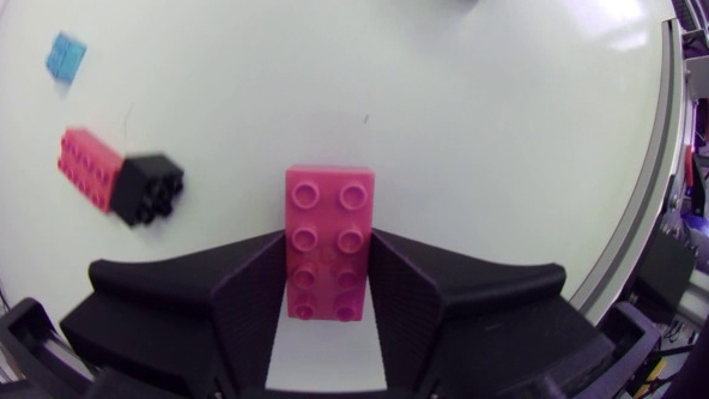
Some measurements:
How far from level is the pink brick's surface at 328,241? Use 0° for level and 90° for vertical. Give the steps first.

Normal (right, down, forward): [0.09, 0.20, -0.98]
Up: [0.04, 0.20, -0.98]
Result: 2 degrees

